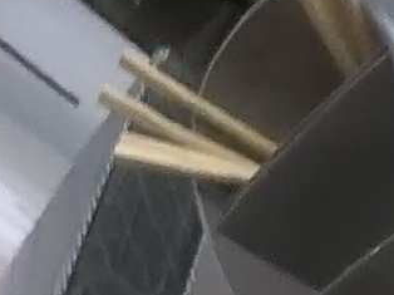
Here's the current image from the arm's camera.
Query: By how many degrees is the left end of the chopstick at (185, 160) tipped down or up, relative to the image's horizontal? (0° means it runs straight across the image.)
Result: Up by 13 degrees
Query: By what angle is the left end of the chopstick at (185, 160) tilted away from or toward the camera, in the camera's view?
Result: Away by 7 degrees
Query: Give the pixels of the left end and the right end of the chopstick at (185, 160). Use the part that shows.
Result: (115, 144) and (256, 176)
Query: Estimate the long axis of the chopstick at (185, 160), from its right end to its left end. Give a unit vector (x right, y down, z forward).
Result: x=-0.97, y=-0.22, z=0.11
